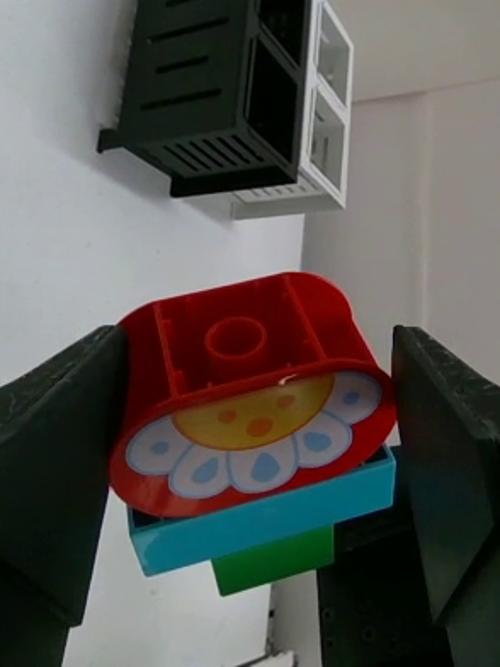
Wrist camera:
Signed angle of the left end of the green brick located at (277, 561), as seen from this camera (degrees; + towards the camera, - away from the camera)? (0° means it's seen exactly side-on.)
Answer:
4
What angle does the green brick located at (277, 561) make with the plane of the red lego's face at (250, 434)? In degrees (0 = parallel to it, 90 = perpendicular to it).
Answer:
0 degrees
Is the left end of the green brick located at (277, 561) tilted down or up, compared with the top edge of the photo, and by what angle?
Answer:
Down by 17 degrees
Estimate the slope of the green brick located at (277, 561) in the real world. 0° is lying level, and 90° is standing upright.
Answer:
51 degrees
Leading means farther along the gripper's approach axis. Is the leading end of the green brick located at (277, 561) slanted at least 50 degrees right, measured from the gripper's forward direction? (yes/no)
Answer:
Yes
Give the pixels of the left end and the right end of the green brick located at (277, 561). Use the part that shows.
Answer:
(215, 579) and (336, 543)
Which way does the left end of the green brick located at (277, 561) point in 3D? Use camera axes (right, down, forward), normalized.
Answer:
x=-0.97, y=0.22, z=-0.12
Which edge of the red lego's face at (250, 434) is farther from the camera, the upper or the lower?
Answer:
Lower
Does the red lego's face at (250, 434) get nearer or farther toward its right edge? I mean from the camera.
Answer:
Farther
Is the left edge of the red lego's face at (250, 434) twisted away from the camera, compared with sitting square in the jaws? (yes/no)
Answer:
No
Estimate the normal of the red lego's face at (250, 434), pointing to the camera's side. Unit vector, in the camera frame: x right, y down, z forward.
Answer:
x=0.24, y=0.61, z=-0.76
